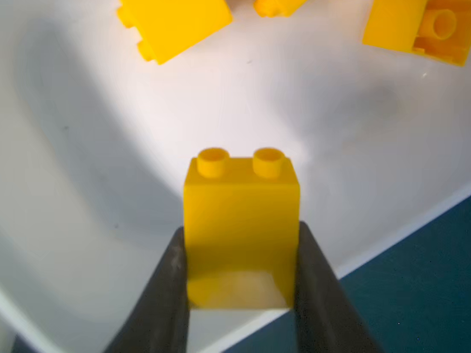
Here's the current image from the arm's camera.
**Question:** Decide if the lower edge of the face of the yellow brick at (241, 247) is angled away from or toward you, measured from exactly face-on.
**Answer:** away

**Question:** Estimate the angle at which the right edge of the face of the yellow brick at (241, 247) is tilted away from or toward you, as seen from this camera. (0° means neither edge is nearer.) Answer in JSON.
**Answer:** {"direction": "away", "degrees": 3}

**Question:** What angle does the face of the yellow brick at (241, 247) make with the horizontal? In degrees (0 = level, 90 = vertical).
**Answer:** 9°

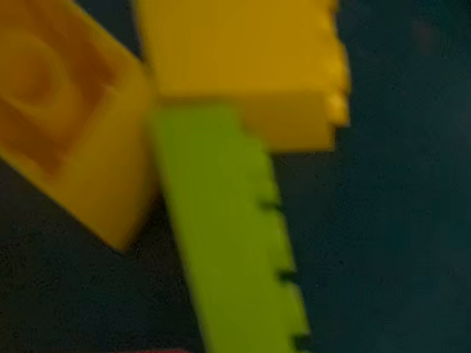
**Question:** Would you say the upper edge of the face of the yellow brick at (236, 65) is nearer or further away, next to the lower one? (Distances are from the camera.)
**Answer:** further away

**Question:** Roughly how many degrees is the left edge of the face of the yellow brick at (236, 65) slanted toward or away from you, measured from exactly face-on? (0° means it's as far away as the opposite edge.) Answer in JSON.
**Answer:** {"direction": "away", "degrees": 5}

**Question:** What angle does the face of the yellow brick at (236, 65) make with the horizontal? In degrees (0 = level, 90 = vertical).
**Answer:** 2°

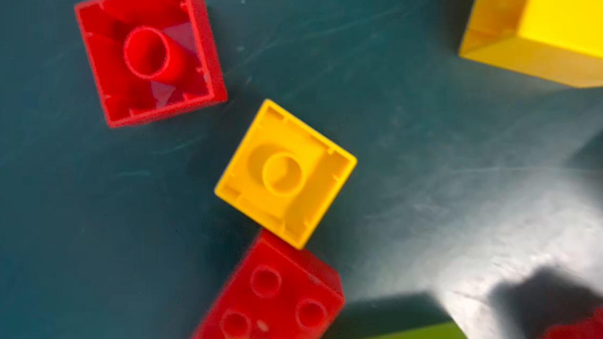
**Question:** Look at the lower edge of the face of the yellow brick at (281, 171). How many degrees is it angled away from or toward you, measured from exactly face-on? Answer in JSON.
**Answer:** {"direction": "away", "degrees": 14}

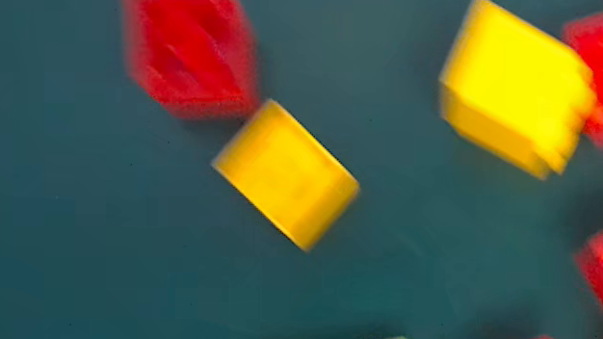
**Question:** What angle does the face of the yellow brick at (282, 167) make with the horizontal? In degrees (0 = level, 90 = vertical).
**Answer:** 0°

